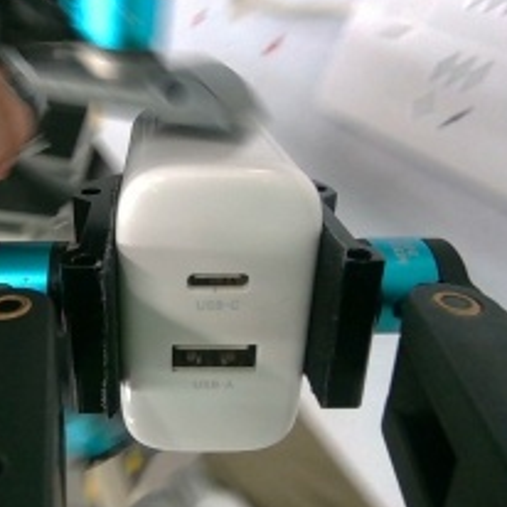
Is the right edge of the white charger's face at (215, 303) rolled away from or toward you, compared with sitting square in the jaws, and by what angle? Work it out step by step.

Normal (right, down, forward): x=0.17, y=0.34, z=-0.92
Line between the fingertips: x=0.98, y=0.00, z=0.20
Result: 1 degree toward

